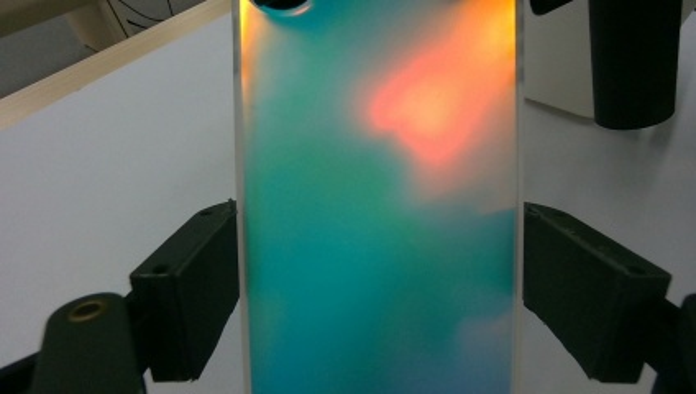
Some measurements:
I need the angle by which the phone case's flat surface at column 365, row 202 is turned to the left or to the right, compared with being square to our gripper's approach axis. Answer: Right by 1 deg
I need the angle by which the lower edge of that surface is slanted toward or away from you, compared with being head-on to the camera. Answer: 0 deg
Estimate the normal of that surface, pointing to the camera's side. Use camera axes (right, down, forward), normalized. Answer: (0.02, -0.02, -1.00)
